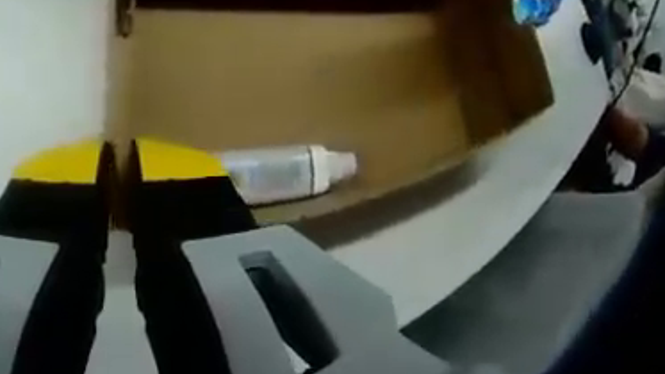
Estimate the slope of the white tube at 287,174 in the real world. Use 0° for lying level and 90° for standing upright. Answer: 3 deg
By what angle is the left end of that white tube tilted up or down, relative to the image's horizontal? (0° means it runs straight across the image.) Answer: 4 deg down
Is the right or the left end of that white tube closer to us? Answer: left
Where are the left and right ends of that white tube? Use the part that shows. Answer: 216,176 and 357,167
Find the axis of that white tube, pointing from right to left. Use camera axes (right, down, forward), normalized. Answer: (-0.78, 0.05, -0.62)
